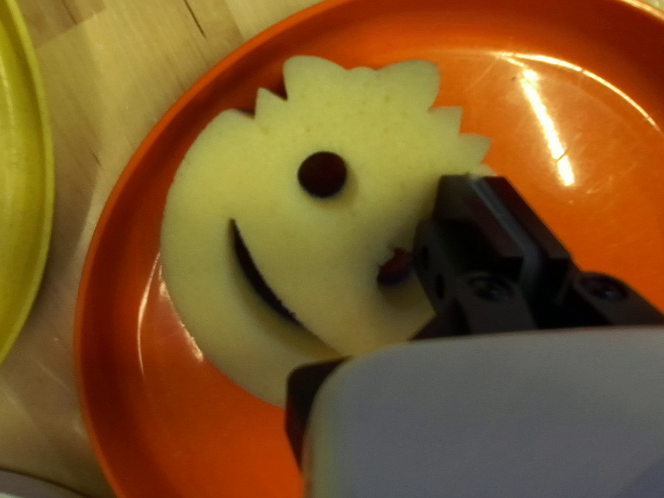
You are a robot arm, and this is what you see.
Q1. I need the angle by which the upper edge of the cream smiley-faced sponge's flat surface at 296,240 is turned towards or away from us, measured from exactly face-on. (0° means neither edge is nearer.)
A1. 8° towards us.

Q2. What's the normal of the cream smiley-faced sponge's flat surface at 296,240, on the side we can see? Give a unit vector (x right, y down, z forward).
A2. x=0.04, y=0.15, z=-0.99

